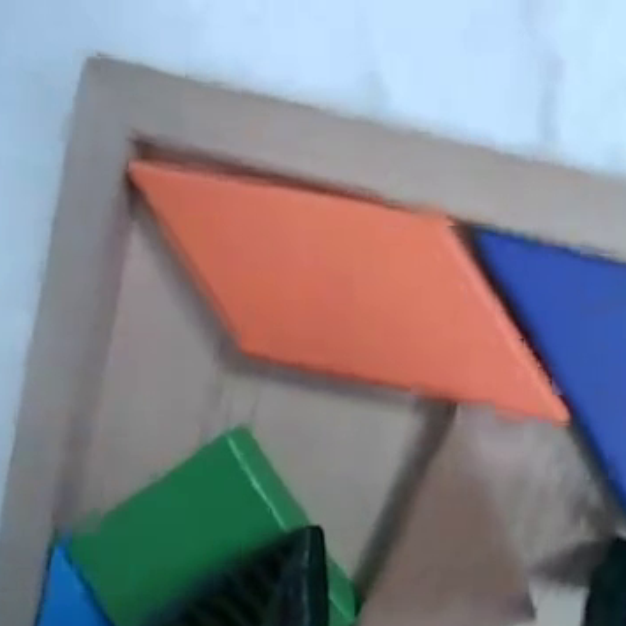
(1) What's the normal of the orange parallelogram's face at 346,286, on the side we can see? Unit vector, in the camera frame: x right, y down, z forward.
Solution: (-0.26, 0.15, -0.95)
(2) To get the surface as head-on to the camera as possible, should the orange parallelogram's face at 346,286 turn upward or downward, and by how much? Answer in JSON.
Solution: {"turn": "up", "degrees": 7}
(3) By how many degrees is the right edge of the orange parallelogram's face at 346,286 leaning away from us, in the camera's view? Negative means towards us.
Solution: -13
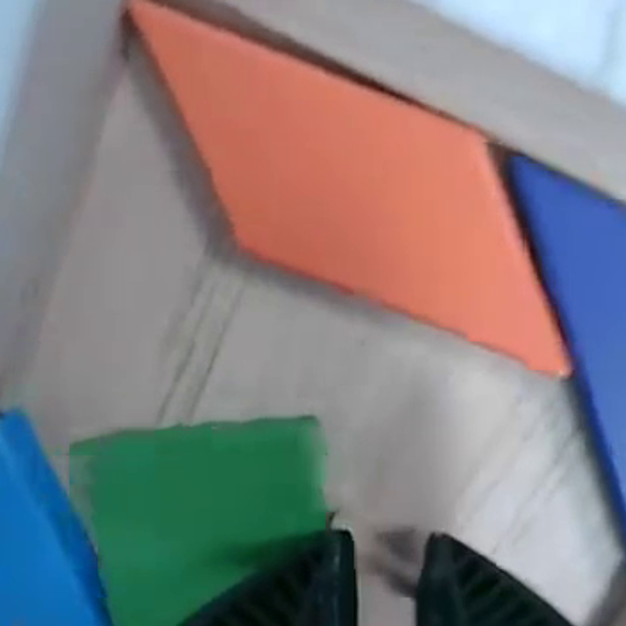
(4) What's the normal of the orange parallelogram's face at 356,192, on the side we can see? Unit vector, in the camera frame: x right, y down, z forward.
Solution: (-0.18, 0.24, -0.95)
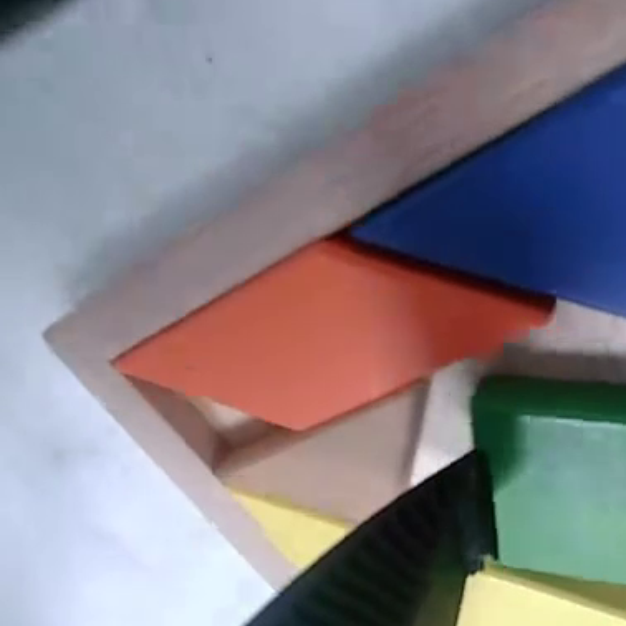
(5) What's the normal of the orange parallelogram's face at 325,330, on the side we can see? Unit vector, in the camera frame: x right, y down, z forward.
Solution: (-0.40, 0.56, -0.73)
